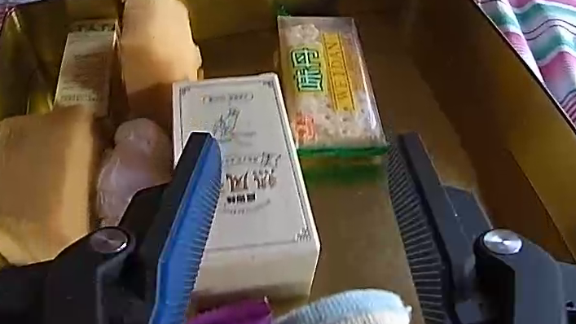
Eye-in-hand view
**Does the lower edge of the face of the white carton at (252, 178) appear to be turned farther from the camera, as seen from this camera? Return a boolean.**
False

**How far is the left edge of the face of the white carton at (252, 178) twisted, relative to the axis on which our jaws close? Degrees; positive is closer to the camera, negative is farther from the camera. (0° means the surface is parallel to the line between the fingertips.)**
3

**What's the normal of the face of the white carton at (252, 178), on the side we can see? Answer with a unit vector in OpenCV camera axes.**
x=0.04, y=-0.59, z=-0.81

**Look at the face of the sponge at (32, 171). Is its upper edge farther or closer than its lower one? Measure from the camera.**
Farther

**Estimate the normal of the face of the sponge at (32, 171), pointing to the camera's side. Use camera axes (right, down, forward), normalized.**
x=-0.01, y=-0.71, z=-0.71

